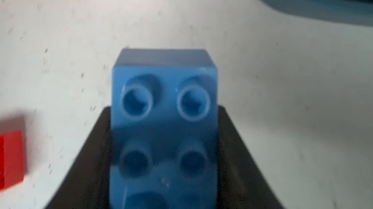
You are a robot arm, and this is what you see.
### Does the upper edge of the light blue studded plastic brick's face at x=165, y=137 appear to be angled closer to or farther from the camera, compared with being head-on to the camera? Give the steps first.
Normal (right, down, forward): x=0.06, y=0.35, z=-0.94
Result: Closer.

